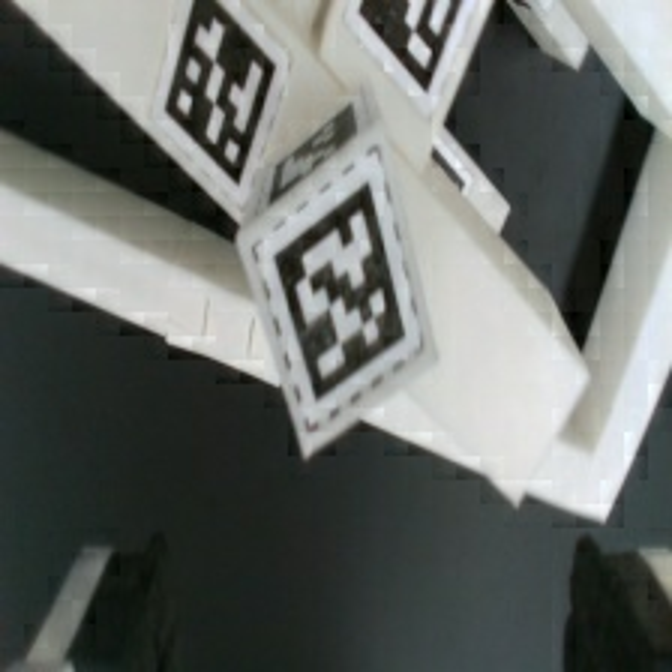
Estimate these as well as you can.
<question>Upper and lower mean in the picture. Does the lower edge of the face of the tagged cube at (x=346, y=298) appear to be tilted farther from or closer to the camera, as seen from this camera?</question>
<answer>farther</answer>
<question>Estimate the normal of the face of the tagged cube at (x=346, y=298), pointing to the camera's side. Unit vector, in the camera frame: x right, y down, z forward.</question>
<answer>x=0.01, y=0.43, z=-0.90</answer>
